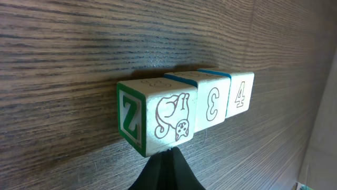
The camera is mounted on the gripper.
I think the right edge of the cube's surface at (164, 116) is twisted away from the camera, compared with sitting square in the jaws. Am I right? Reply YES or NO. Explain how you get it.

Normal (right, down, forward): (0.61, 0.23, -0.76)
Line between the fingertips: (1.00, 0.01, 0.00)
Result: YES

